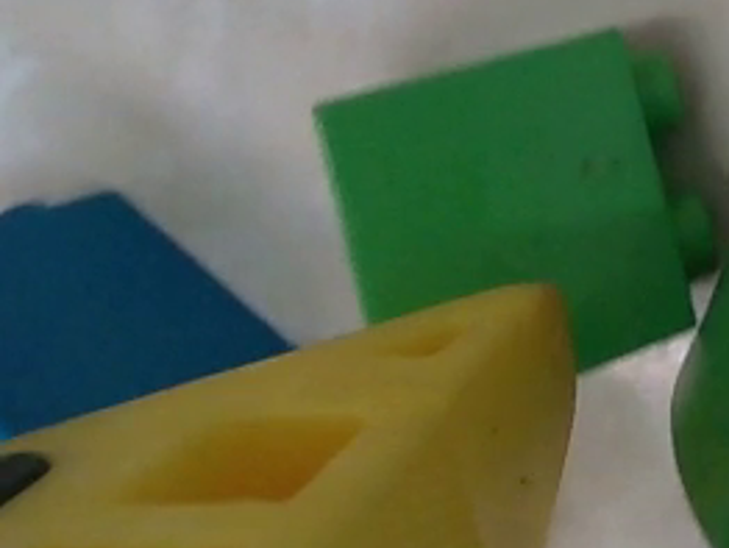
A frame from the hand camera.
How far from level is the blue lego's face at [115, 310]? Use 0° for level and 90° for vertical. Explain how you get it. Normal (right, down, forward): [0.42, -0.75, -0.51]
Up: [-0.66, 0.27, -0.70]
Result: 83°
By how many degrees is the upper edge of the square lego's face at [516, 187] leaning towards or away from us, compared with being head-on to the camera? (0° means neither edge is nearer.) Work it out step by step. Normal (right, down, forward): [0.02, 0.12, -0.99]
Result: Towards by 3°
